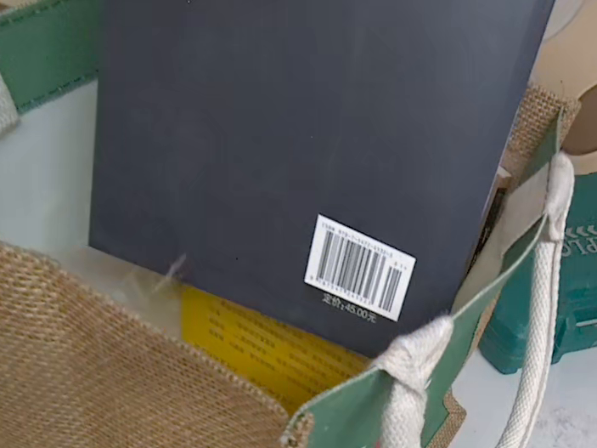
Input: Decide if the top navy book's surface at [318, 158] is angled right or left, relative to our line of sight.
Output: Left.
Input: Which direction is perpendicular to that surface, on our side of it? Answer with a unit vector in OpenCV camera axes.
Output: x=-0.32, y=0.17, z=-0.93
